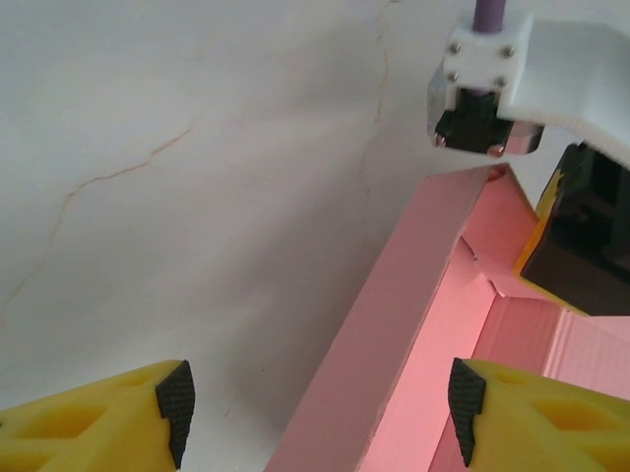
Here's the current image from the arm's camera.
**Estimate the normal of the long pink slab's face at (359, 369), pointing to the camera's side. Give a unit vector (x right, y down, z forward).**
(-0.59, -0.59, -0.54)

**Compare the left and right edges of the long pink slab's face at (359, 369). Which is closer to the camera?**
The right edge.

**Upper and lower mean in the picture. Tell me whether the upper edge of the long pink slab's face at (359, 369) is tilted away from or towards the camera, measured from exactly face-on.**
Away.

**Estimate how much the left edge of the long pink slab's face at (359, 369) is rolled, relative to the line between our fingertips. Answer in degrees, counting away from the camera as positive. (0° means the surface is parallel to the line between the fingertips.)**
35

